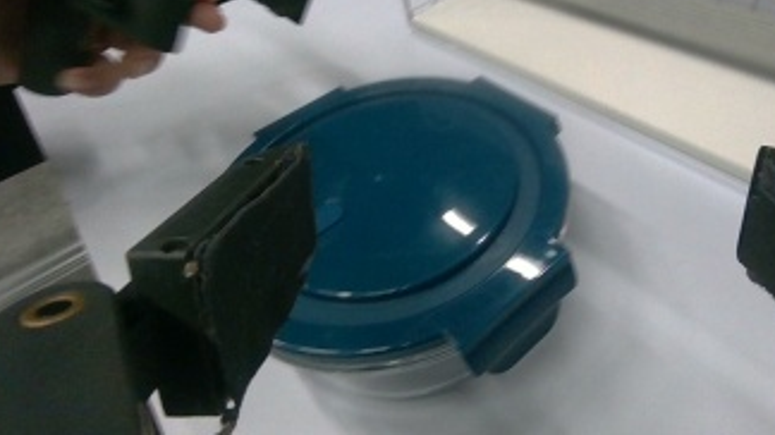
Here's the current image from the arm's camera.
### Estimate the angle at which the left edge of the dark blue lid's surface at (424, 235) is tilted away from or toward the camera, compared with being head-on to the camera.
away from the camera by 13 degrees

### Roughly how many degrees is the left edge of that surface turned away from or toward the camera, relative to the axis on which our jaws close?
away from the camera by 7 degrees

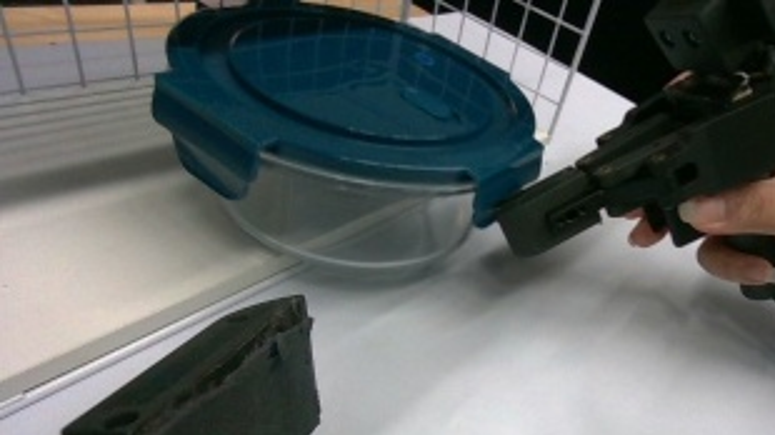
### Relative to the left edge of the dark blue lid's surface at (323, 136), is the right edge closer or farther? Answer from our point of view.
farther

